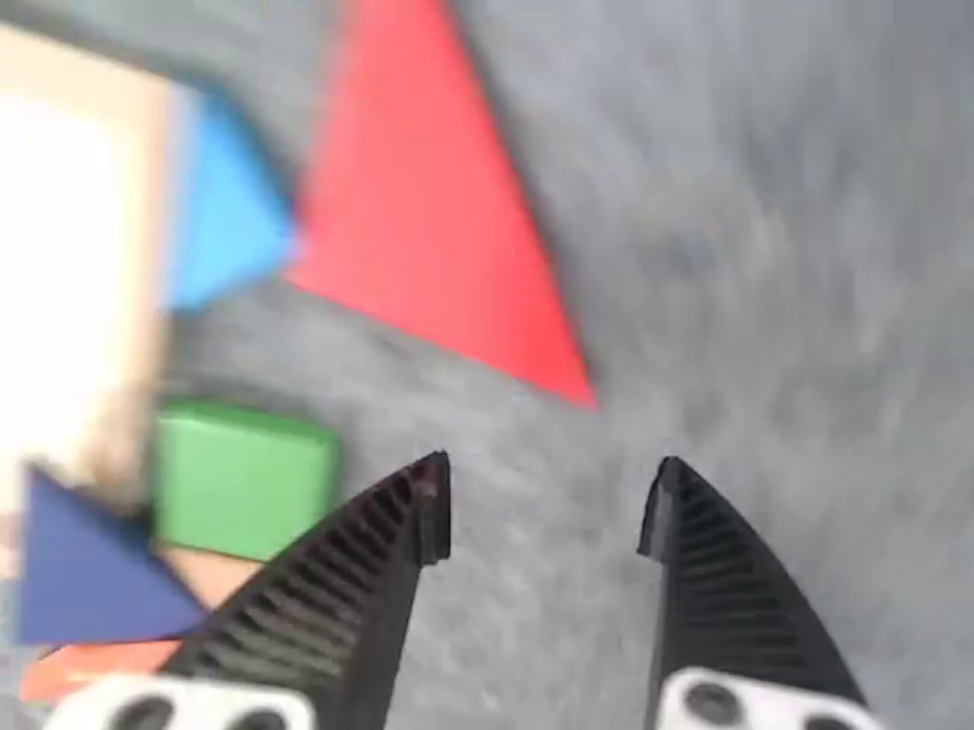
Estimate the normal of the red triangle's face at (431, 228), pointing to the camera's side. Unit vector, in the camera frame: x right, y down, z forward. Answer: (0.02, 0.33, -0.94)
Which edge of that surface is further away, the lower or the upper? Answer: lower
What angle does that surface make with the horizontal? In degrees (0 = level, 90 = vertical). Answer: 1°
